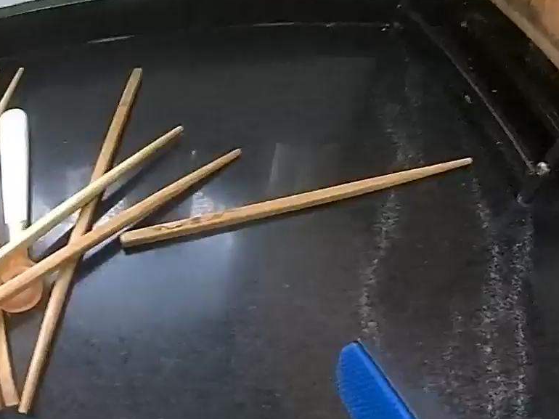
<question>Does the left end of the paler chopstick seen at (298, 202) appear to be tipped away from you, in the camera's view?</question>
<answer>Nope</answer>
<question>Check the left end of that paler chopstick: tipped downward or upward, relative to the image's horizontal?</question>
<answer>Down</answer>
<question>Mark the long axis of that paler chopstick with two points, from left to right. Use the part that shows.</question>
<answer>(121, 242) and (472, 161)</answer>
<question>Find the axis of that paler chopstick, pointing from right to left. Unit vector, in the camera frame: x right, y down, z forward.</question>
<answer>x=-0.91, y=0.21, z=-0.35</answer>
